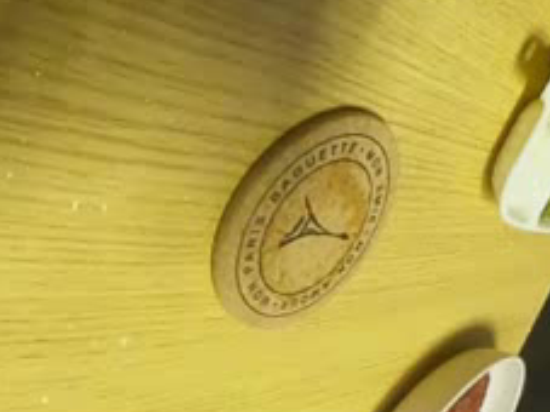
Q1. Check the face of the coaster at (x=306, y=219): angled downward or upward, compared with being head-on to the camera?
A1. Down

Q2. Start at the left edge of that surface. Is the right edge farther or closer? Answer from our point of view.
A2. Farther

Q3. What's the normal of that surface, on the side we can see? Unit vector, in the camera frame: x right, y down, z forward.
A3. (0.68, 0.35, -0.65)

